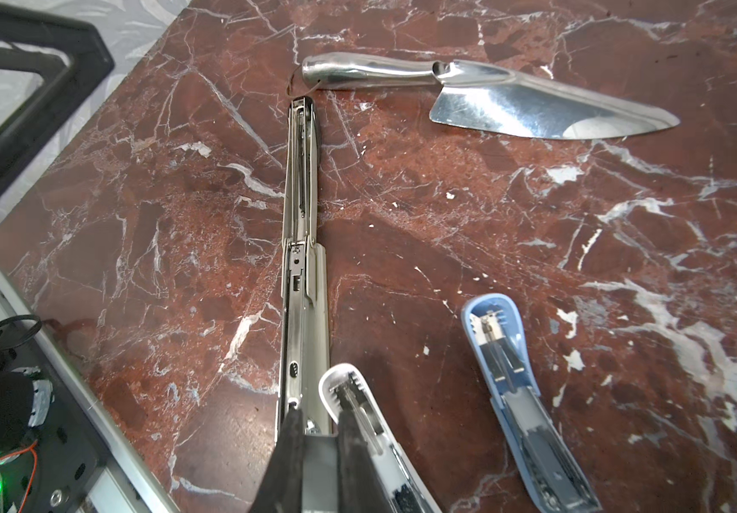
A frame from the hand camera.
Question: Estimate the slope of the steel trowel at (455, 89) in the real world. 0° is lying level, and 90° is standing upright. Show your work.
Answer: Ends: left (297, 56); right (671, 134)
Axis, right to left (right, down, forward): (-0.92, -0.37, 0.15)
Up: (-0.10, -0.37, -0.92)
Result: 5°

